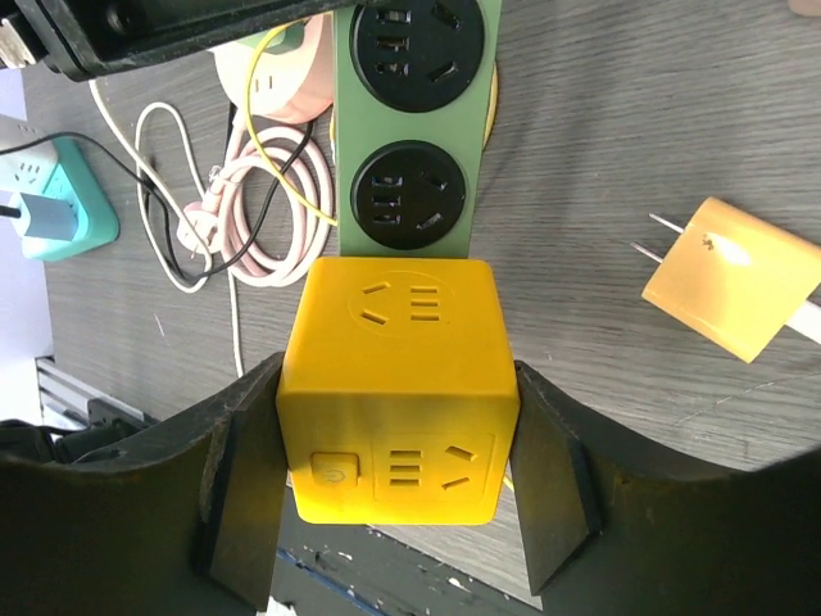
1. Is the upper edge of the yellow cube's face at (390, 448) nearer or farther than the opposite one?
Nearer
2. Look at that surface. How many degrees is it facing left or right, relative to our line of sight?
2° left
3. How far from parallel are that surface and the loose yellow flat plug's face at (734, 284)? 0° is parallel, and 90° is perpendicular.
45°
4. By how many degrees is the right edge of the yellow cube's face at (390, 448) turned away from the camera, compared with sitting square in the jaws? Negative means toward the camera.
1
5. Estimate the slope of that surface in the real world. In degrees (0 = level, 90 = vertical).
43°
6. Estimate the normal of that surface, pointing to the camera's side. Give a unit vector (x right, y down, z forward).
x=0.01, y=0.52, z=-0.86
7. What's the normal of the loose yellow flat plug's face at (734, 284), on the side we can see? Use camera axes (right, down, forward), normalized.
x=-0.63, y=0.11, z=-0.77
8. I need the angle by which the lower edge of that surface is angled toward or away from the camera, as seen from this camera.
4° away
